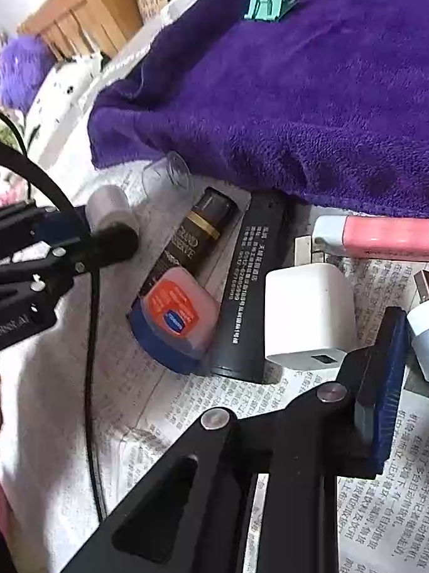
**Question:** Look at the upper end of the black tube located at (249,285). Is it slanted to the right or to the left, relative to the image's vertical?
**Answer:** to the right

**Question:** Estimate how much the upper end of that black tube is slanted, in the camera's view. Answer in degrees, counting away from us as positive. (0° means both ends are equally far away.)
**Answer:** 17

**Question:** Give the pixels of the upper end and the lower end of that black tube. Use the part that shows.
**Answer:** (275,191) and (230,382)

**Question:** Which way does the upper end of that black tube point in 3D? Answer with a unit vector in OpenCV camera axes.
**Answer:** x=0.28, y=-0.93, z=0.25

